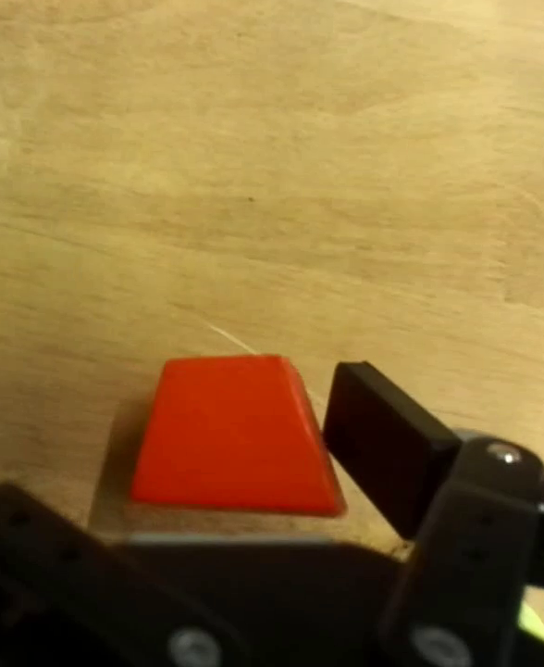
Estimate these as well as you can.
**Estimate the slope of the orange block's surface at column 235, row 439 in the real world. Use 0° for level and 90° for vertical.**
50°

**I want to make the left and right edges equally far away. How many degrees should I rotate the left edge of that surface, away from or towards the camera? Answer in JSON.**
{"turn": "towards", "degrees": 5}

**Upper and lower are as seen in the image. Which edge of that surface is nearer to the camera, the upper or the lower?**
lower

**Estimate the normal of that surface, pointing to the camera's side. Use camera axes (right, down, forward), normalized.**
[-0.05, -0.71, -0.70]

